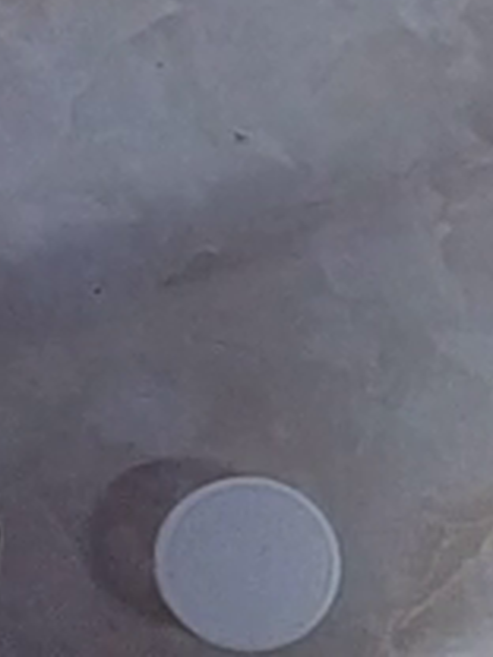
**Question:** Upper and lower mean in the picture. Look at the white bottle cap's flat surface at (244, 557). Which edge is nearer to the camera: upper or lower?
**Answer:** lower

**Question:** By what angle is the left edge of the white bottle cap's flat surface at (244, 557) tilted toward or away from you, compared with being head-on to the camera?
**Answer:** toward by 7 deg

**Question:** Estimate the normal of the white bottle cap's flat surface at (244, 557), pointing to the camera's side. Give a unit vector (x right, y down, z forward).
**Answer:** (0.12, -0.47, -0.87)

